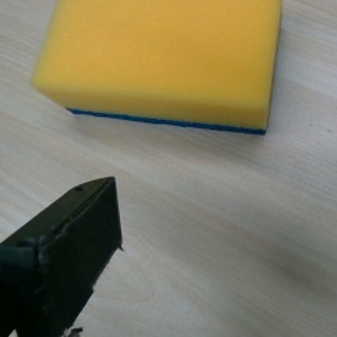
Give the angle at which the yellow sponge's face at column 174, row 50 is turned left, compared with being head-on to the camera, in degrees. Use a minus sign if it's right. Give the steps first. Normal (right, down, forward): [-0.27, -0.22, -0.94]
Result: 16
